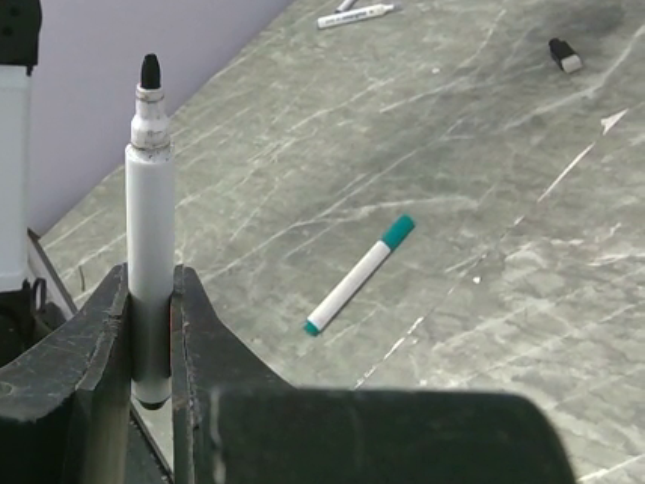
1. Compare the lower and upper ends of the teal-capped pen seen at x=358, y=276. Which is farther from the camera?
The upper end
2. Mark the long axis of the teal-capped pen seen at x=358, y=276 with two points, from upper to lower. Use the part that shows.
x=410, y=218 and x=308, y=332
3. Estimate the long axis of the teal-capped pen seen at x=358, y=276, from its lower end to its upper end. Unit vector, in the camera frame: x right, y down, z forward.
x=0.64, y=-0.72, z=0.27
